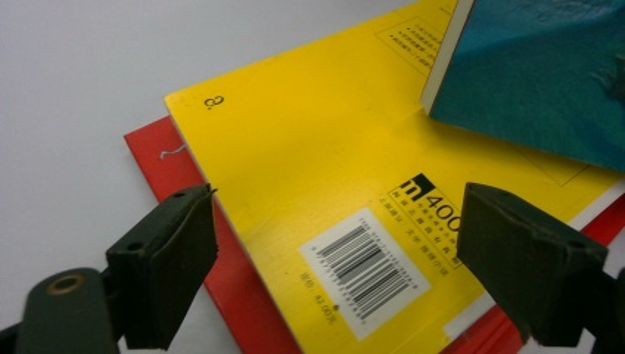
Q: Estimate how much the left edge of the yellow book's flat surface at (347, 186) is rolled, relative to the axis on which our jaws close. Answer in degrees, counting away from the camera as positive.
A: -2
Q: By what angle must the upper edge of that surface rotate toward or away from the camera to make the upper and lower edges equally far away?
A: turn it 31° toward the camera
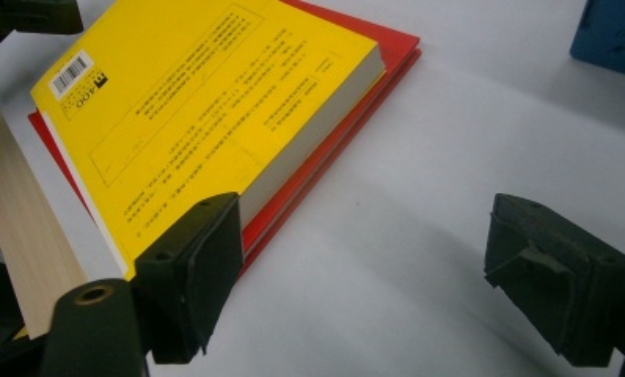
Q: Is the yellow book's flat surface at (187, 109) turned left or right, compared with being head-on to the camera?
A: left
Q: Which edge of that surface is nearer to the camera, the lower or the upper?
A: lower
